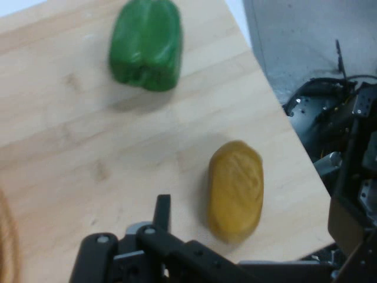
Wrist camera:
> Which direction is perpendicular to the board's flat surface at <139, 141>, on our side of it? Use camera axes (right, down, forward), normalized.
[0.06, -0.23, -0.97]
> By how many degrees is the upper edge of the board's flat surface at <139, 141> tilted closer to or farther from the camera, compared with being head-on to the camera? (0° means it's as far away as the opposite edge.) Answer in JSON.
{"direction": "farther", "degrees": 13}
